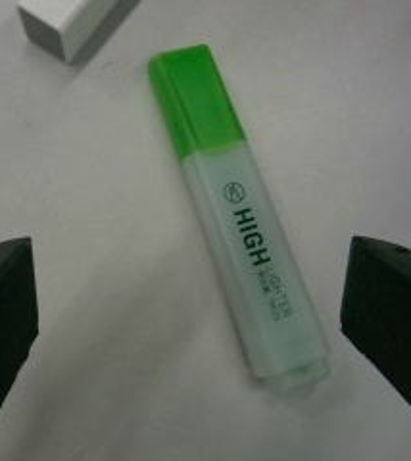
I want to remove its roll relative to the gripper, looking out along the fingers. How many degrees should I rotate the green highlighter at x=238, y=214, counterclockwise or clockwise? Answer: Turn it CW by 21 degrees
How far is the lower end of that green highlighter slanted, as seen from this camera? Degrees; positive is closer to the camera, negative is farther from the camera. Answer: 11
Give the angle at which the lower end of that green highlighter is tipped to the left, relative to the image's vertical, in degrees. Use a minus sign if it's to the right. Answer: -21
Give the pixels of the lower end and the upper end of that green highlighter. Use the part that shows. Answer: x=302, y=385 and x=174, y=47
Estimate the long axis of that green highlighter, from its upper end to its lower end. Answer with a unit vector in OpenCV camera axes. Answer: x=0.33, y=0.93, z=-0.15
